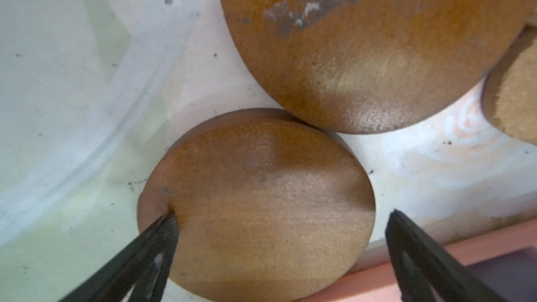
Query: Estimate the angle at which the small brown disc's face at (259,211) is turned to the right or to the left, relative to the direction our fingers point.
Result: 4° right
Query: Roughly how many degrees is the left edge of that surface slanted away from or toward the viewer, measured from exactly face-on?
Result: 1° away
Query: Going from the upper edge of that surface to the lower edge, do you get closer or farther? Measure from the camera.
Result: farther
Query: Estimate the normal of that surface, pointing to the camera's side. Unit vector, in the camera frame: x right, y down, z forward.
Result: [0.01, 0.54, -0.84]
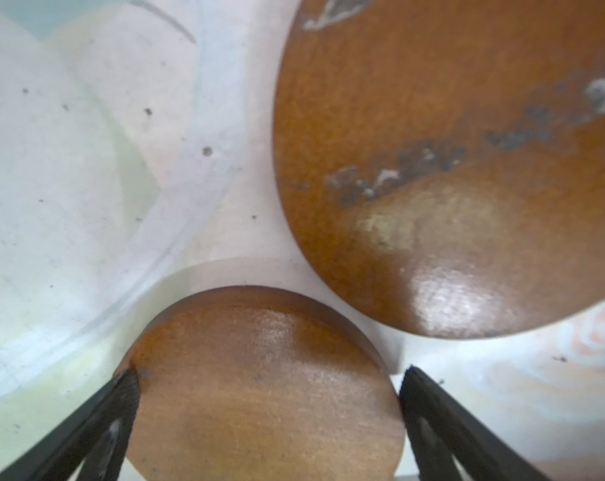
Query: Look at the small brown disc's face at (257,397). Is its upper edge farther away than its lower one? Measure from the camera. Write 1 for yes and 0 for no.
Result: 0
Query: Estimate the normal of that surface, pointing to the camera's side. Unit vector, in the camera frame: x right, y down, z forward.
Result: [0.03, 0.32, -0.95]
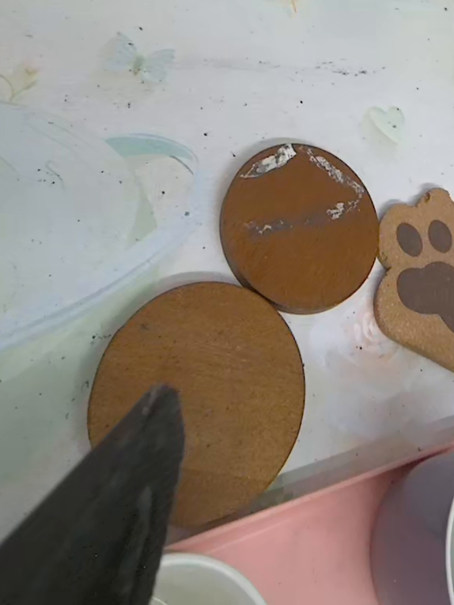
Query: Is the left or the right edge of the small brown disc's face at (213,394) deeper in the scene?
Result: right
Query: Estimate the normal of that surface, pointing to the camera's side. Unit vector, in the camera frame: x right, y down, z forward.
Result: [0.23, -0.26, -0.94]
